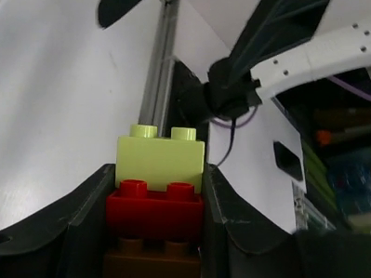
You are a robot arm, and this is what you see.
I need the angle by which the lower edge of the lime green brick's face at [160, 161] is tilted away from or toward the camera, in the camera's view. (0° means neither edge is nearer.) 0 degrees
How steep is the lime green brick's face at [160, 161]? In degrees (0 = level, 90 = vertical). 55 degrees
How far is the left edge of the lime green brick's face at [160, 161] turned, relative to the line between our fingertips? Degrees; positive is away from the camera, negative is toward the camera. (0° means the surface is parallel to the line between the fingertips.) 1
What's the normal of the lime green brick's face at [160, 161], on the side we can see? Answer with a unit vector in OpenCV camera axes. [0.04, -0.06, -1.00]
